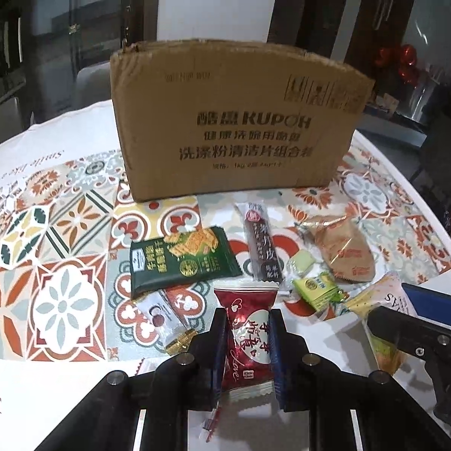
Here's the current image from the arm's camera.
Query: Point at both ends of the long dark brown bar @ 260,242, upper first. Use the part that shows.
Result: 251,198 and 269,286
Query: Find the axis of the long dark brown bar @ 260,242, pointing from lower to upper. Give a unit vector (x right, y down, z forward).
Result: (-0.08, -0.75, 0.66)
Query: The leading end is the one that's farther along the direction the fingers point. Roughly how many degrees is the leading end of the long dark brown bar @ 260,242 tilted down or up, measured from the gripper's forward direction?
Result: 42 deg up
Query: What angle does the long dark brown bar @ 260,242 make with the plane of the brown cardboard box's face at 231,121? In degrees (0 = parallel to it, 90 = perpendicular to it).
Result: 83 deg
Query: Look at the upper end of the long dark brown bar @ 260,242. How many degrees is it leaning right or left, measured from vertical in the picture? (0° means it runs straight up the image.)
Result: 12 deg left
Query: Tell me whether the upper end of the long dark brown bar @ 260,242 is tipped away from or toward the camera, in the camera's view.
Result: away
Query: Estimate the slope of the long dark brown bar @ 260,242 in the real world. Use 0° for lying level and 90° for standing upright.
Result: 0 deg
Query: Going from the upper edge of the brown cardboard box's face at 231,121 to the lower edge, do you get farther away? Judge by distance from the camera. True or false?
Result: true
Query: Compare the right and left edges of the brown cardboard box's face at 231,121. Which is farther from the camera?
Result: right
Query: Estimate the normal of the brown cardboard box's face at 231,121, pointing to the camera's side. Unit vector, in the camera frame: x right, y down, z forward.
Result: (0.19, 0.77, -0.61)
